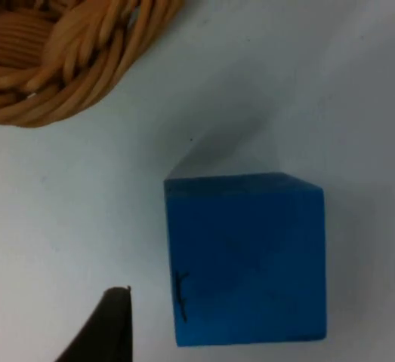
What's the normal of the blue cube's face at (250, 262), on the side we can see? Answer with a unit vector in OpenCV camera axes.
[0.09, 0.07, -0.99]
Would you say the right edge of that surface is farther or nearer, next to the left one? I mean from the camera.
farther
